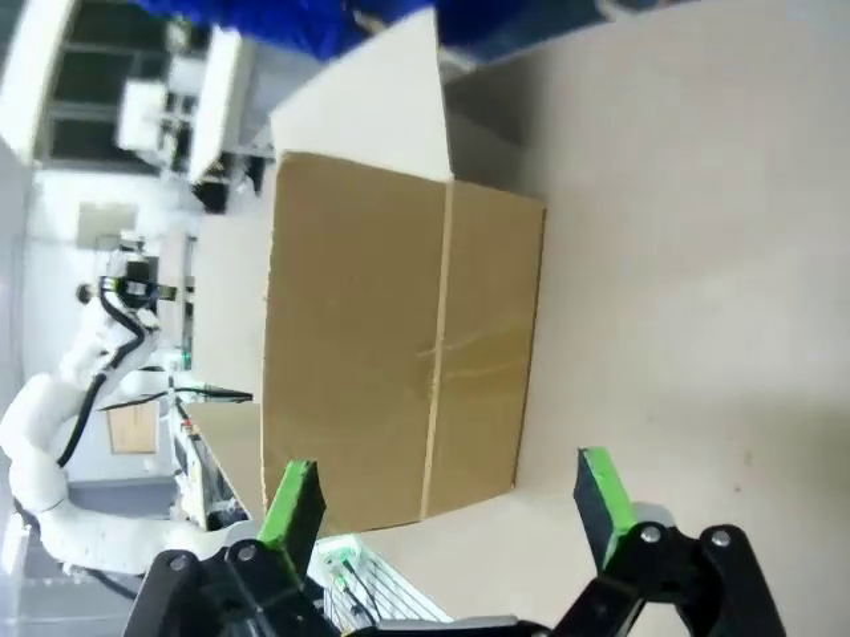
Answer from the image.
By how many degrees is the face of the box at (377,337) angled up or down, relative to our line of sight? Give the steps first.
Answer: Normal (right, down, forward): x=0.54, y=0.11, z=-0.83
Result: 9° down.
